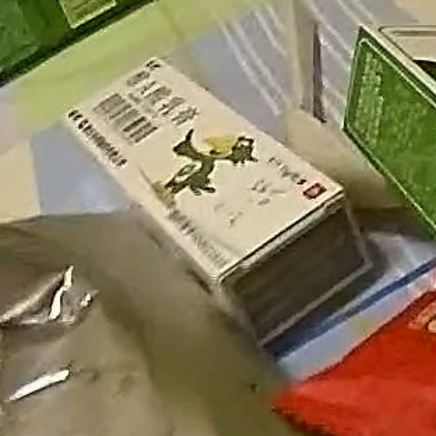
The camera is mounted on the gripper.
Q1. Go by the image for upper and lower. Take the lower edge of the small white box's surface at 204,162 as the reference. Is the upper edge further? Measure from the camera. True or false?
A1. True

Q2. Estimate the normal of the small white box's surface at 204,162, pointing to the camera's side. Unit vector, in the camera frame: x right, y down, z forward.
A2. (-0.39, -0.74, -0.55)

